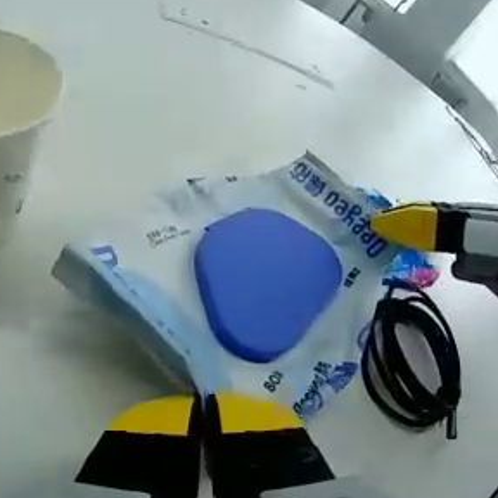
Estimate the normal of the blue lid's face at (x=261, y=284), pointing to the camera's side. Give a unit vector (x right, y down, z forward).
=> x=0.51, y=-0.51, z=-0.69
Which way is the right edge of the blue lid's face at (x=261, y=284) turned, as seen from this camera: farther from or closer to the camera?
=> farther
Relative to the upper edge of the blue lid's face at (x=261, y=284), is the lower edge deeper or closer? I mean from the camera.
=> closer
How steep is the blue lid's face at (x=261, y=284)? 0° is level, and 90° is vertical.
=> 1°
